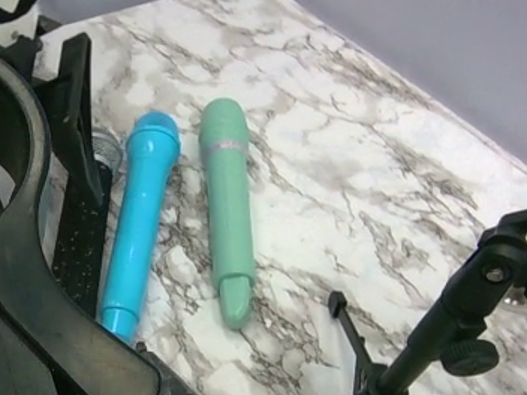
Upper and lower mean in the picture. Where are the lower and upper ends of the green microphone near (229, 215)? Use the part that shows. (238, 328) and (219, 99)
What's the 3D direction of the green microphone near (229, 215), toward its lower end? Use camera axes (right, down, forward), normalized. x=0.11, y=0.76, z=-0.64
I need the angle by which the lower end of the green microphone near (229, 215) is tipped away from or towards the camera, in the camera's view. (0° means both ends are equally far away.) towards the camera by 40°
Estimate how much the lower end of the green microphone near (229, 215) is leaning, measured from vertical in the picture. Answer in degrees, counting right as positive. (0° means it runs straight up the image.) 5
